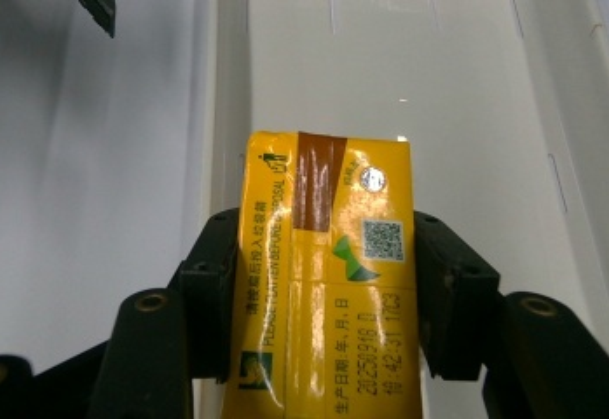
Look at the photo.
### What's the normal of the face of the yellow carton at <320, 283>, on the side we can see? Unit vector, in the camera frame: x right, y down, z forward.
(0.04, -0.37, -0.93)

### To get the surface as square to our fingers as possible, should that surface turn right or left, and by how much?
Turn it 1 degree right.

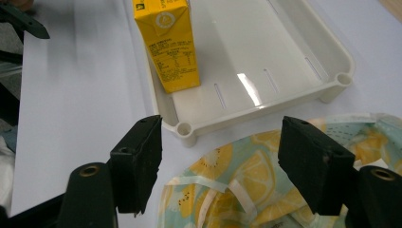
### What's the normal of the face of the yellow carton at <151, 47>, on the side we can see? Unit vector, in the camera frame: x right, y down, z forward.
(0.23, 0.87, -0.44)

